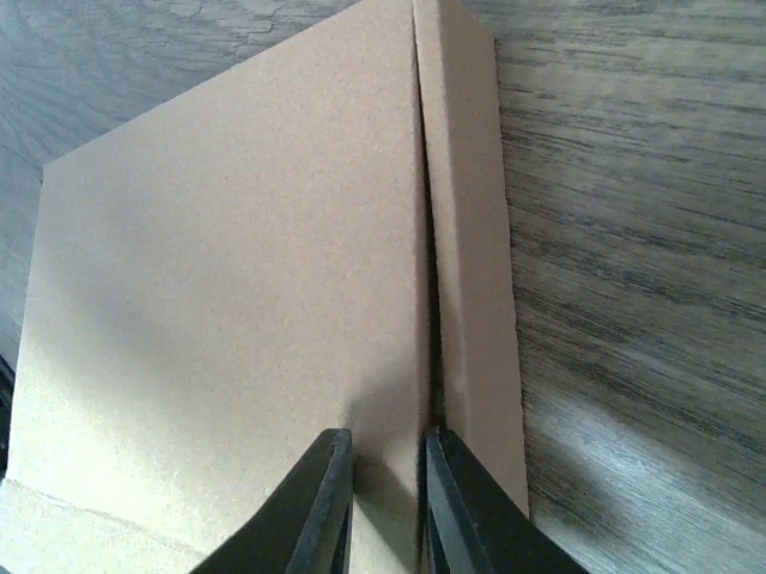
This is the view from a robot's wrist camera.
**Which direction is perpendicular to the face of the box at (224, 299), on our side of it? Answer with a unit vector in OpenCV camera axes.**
(-0.55, -0.07, -0.83)

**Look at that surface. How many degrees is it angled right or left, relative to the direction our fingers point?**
37 degrees left

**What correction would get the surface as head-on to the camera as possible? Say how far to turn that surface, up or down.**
turn it 5 degrees down

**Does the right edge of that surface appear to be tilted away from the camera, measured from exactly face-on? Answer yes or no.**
no

